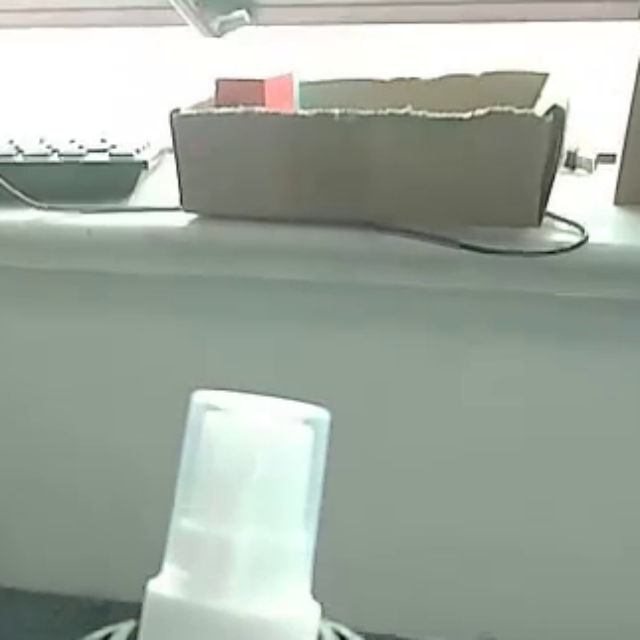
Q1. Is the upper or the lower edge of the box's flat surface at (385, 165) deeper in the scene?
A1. the lower edge

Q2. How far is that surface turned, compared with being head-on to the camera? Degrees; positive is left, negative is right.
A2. 15

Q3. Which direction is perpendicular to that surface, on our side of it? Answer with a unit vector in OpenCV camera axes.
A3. (-0.30, 0.46, -0.84)

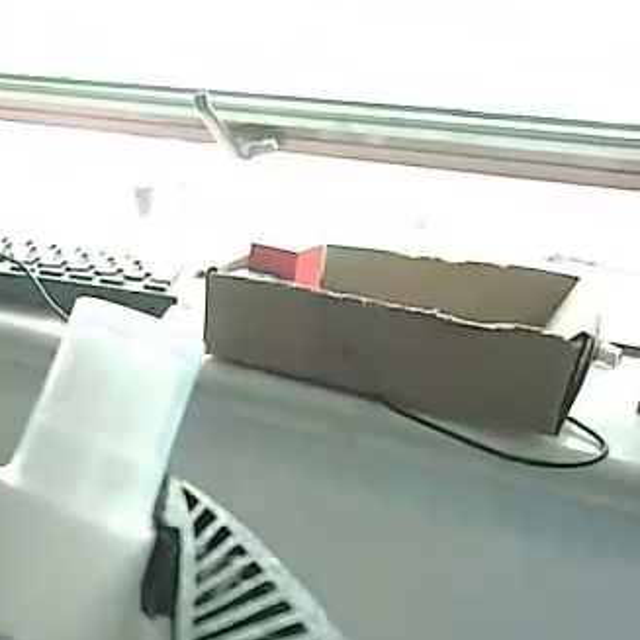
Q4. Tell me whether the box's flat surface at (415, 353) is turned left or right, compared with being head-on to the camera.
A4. left

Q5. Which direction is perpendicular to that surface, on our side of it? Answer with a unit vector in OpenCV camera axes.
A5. (-0.35, 0.38, -0.86)

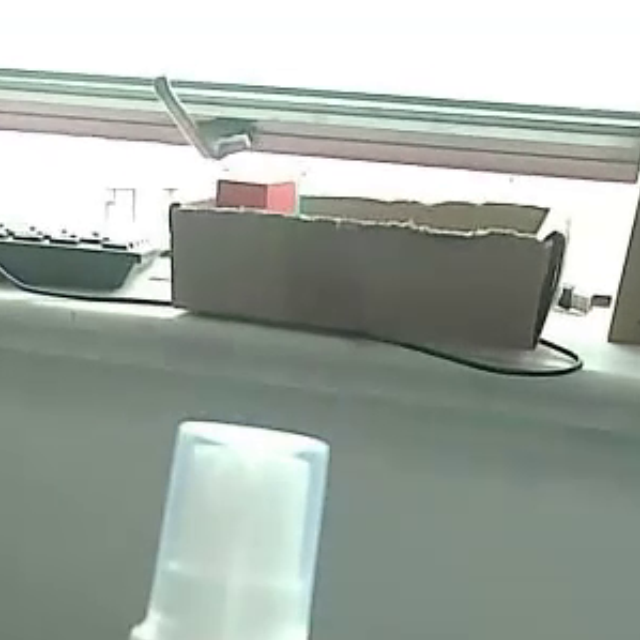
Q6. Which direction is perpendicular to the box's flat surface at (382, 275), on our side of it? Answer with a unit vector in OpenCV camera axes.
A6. (-0.32, 0.30, -0.90)

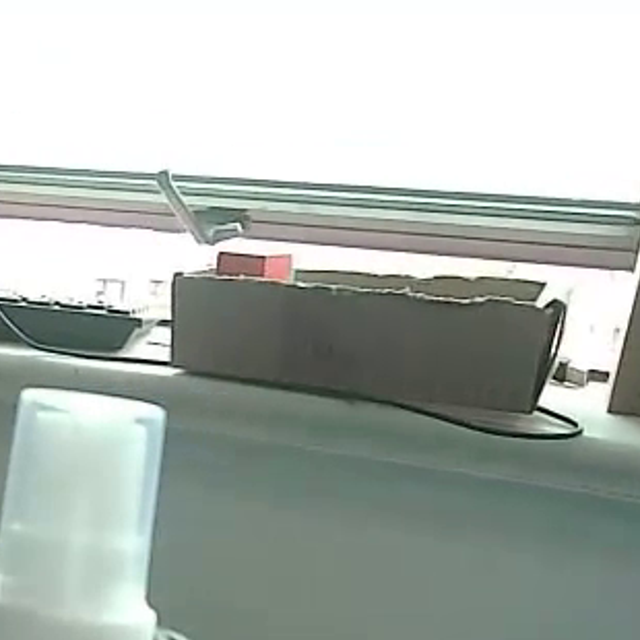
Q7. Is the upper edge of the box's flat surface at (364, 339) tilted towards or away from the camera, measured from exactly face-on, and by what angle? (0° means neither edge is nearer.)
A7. towards the camera by 14 degrees

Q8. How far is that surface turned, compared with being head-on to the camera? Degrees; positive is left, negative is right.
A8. 15

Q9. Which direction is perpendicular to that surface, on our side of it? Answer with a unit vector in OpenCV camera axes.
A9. (-0.30, 0.22, -0.93)

